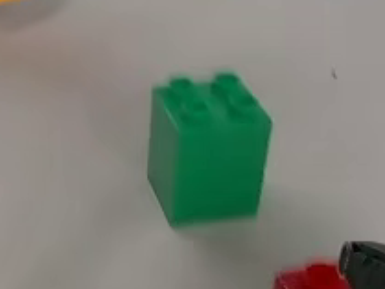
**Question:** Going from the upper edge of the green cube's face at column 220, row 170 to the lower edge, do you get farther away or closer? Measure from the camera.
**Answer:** Farther away

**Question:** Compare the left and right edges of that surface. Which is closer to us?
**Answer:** The left edge

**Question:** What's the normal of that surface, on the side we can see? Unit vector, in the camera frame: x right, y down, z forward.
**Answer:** (0.29, 0.51, -0.81)

